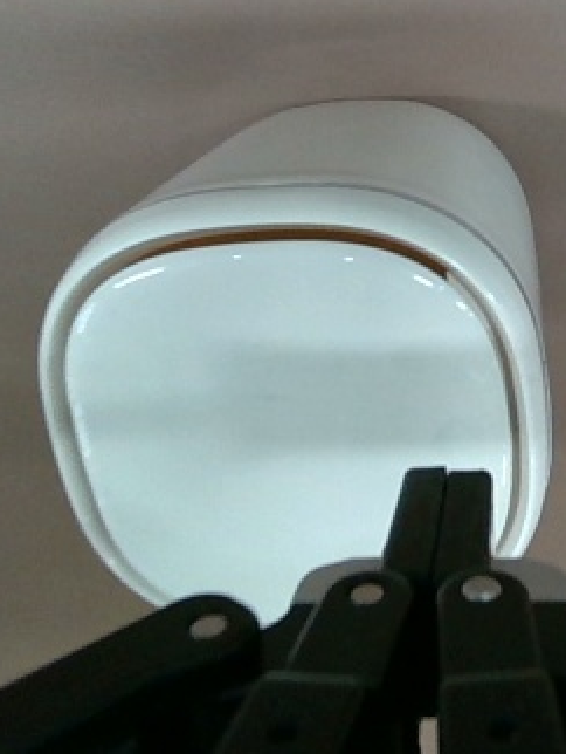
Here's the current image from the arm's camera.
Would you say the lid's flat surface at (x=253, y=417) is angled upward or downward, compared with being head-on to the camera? down
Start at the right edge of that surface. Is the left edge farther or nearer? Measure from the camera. farther
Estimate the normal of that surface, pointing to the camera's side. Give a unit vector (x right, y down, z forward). (-0.29, 0.53, -0.79)
